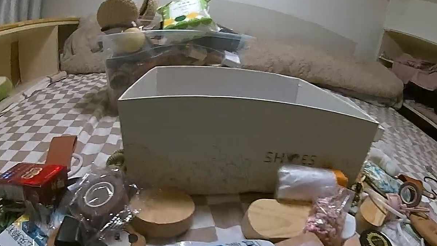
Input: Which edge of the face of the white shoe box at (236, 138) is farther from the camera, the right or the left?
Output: right
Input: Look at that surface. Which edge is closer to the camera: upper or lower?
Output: upper
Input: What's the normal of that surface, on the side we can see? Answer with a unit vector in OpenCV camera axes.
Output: x=0.12, y=0.36, z=-0.93
